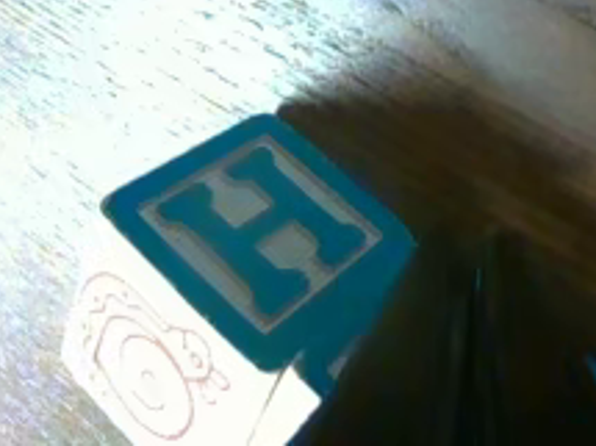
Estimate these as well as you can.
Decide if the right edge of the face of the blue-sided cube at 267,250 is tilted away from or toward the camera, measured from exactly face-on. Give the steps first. Normal (right, down, forward): x=0.14, y=-0.66, z=-0.74
Result: away
